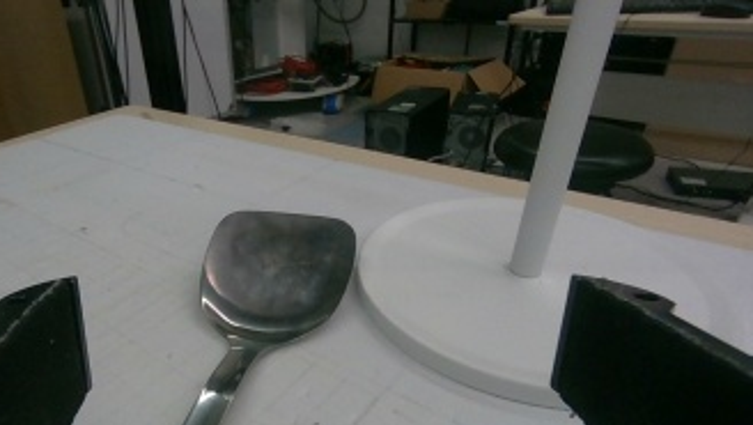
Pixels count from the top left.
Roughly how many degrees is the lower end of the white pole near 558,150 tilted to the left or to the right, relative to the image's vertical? left by 15 deg
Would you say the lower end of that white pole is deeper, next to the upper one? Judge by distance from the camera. yep
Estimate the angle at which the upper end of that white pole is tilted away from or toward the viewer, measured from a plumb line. 0 deg
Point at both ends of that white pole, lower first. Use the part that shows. 523,277 and 598,0
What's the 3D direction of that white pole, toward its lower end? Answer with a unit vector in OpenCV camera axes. [-0.05, 0.90, 0.44]
